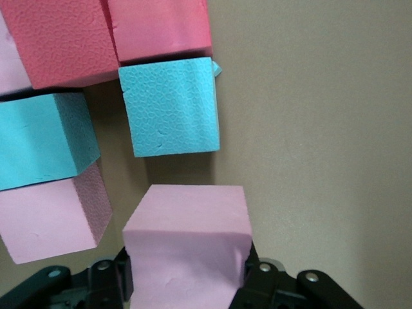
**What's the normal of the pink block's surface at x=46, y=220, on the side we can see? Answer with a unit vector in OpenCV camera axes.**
(0.14, 0.25, -0.96)

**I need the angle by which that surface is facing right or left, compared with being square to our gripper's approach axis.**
right by 8 degrees

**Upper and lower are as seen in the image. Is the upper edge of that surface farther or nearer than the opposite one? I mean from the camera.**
nearer

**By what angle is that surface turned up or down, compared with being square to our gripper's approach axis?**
down by 10 degrees

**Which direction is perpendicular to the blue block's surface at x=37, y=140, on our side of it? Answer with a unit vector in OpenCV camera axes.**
(0.15, 0.24, -0.96)

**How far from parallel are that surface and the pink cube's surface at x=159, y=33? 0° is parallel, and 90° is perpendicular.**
11 degrees

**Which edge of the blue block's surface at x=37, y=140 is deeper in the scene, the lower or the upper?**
the lower edge

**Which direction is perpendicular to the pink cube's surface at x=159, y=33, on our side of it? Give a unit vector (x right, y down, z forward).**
(-0.05, 0.25, -0.97)

